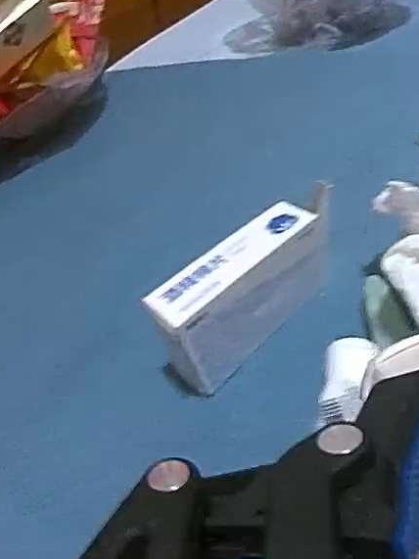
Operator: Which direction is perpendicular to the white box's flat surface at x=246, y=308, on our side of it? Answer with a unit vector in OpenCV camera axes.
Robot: [0.61, 0.42, -0.67]
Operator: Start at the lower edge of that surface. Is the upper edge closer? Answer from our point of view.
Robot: yes
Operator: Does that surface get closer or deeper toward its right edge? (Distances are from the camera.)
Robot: deeper
